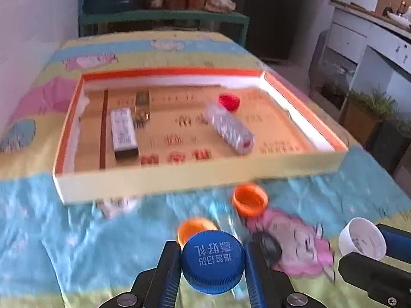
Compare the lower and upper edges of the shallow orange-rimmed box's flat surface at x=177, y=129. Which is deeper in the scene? Upper
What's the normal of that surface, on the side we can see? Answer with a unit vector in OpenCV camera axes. [0.11, -0.78, -0.62]
